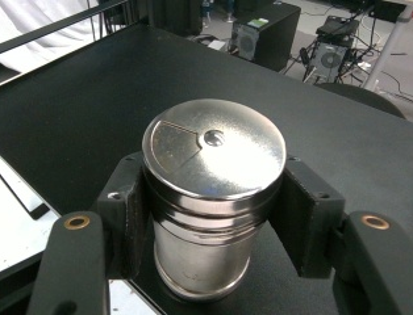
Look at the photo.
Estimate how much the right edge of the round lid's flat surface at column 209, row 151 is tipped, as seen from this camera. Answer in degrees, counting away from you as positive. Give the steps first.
Normal (right, down, forward): (0.07, -0.67, -0.74)
Result: 6
